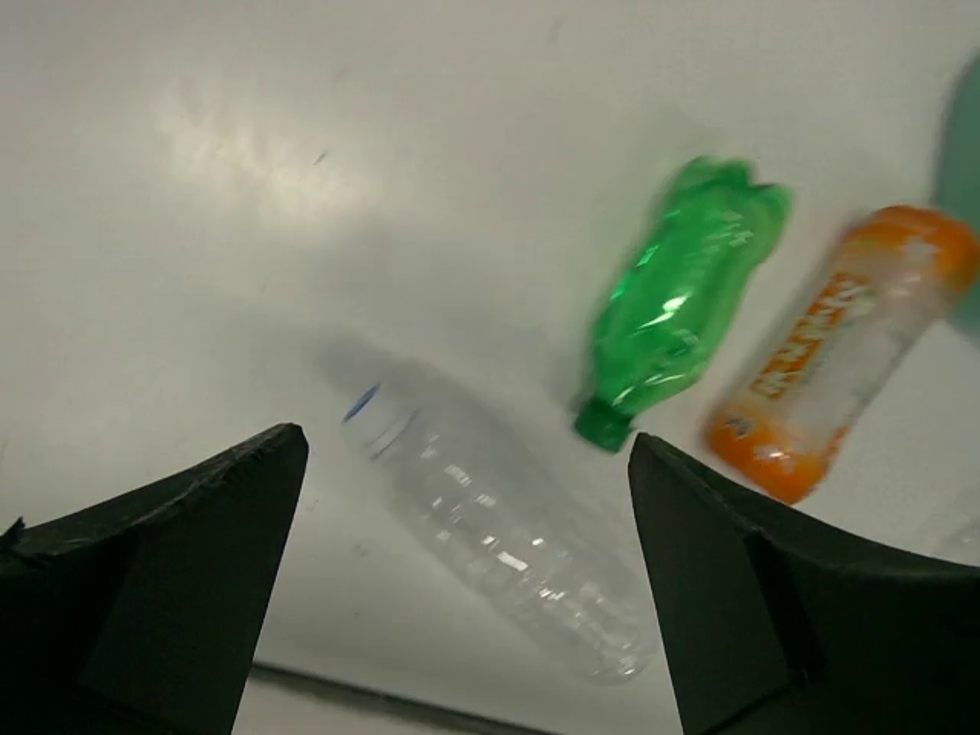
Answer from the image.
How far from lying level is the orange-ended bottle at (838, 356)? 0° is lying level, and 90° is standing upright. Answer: 0 deg
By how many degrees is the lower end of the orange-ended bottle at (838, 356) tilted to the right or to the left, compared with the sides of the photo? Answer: left by 37 deg
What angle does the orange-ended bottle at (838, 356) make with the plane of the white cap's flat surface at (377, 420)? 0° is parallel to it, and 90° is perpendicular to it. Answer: 1 deg
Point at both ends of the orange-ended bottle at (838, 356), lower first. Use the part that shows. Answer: (746, 478) and (944, 215)
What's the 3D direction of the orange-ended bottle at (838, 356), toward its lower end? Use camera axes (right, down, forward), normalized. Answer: (-0.59, 0.81, 0.03)
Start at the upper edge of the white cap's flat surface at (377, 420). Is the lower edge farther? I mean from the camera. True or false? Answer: true
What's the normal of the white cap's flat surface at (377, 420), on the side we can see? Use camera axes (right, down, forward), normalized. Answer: (0.21, 0.22, -0.95)
